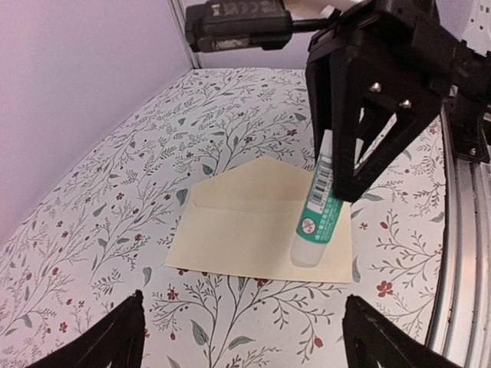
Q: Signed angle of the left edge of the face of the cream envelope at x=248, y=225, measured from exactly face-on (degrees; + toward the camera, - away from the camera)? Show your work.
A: Normal (right, down, forward): x=-0.21, y=-0.68, z=-0.70
Result: -14
